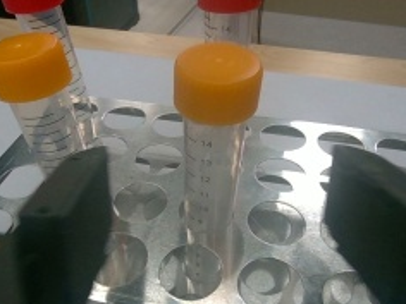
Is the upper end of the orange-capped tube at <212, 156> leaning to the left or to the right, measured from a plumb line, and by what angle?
2° right
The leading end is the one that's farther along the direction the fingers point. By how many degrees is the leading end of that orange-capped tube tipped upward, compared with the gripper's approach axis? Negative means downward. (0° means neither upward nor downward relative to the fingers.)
-63
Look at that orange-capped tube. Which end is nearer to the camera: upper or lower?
upper
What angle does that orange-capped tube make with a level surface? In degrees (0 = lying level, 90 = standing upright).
88°
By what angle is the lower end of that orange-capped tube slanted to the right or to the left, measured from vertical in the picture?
4° left
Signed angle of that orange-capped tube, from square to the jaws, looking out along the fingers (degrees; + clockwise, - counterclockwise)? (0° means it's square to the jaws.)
0
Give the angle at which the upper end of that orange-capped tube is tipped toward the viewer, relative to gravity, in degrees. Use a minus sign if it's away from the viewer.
2
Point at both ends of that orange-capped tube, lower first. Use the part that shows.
<205, 267> and <220, 43>
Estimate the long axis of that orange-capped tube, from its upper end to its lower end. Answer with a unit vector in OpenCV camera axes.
(-0.03, 0.76, 0.65)
